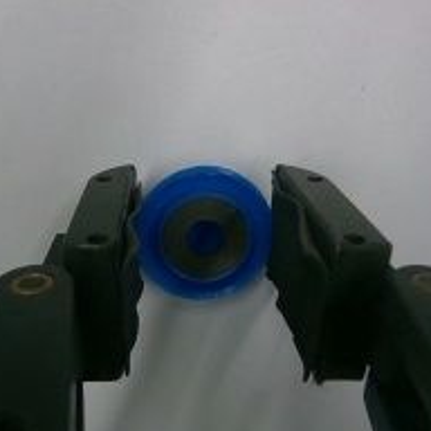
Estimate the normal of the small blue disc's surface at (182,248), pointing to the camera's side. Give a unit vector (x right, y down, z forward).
x=0.13, y=0.13, z=-0.98
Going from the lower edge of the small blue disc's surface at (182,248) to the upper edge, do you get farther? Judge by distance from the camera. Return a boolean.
False
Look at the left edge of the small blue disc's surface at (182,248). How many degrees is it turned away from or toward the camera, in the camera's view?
Toward by 4°
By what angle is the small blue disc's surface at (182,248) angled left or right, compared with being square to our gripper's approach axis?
Right by 2°
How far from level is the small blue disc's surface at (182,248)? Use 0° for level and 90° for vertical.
9°
